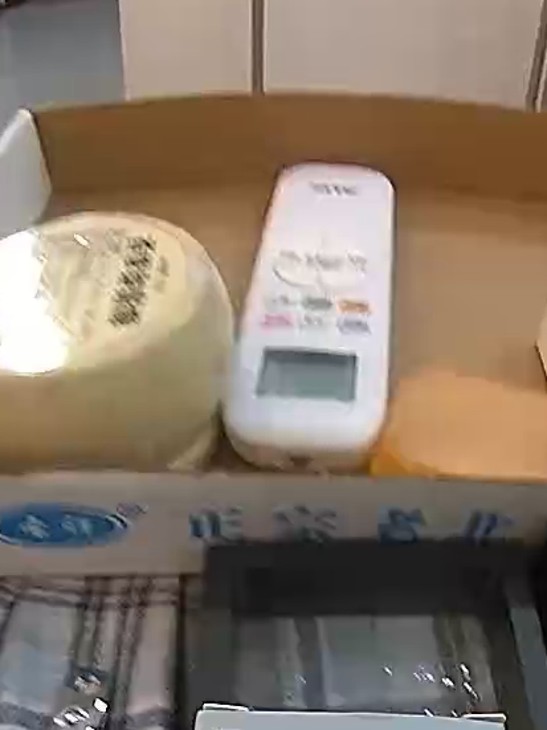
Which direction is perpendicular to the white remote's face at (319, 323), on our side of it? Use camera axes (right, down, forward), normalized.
x=-0.01, y=-0.76, z=-0.65

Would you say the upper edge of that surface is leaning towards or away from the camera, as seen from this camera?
away from the camera

